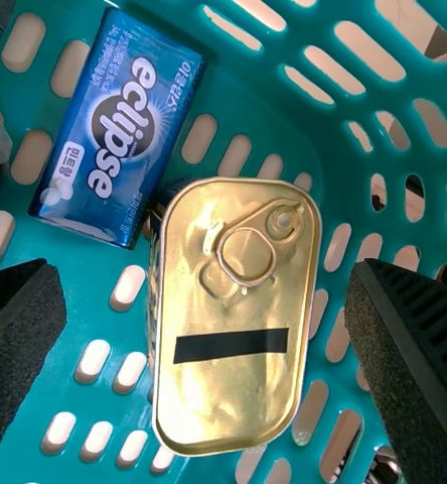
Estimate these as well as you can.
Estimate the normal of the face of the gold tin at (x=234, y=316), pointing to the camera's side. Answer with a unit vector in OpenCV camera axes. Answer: [0.28, 0.21, -0.94]
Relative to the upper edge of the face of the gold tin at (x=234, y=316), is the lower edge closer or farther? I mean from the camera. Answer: farther
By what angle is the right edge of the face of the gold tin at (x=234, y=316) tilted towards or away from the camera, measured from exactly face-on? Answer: 19 degrees away
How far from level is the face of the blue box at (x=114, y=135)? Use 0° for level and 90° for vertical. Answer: 4 degrees
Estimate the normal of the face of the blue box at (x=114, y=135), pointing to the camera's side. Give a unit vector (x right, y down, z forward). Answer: [0.24, 0.19, -0.95]
